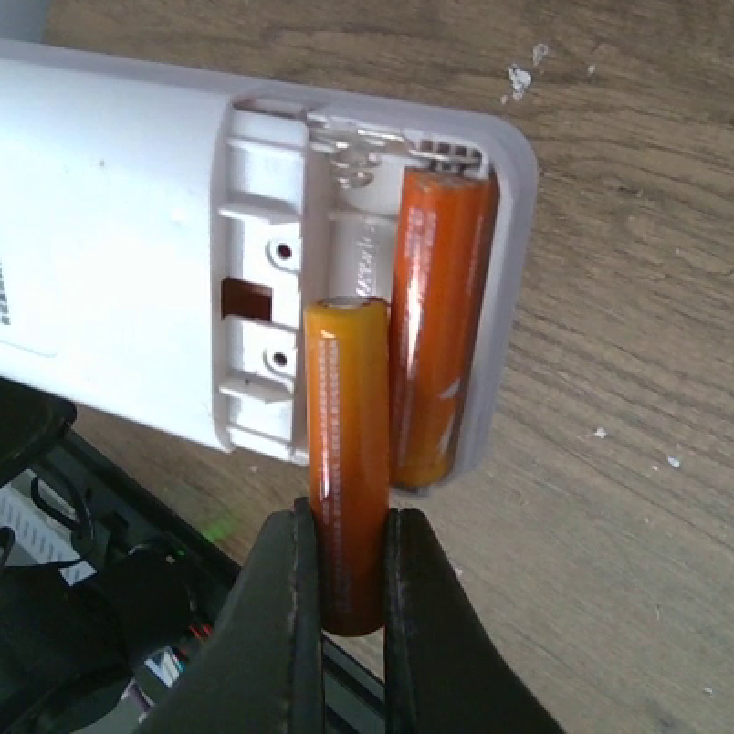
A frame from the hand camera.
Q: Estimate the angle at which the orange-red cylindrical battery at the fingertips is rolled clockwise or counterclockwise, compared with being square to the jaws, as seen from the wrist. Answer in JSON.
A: {"direction": "counterclockwise", "degrees": 1}
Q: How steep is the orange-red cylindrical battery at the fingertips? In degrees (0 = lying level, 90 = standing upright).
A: 3°
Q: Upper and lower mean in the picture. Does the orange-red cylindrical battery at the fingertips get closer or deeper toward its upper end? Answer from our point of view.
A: closer
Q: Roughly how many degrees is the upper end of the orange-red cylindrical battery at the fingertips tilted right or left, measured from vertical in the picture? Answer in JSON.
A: {"direction": "left", "degrees": 2}
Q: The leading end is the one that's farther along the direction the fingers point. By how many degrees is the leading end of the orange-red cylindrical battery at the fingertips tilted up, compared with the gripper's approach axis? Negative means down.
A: 75
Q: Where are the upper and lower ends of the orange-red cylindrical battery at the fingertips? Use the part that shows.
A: (343, 298) and (353, 633)
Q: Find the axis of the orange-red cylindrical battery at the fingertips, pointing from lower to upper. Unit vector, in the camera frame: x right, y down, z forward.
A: [-0.02, -0.96, -0.27]
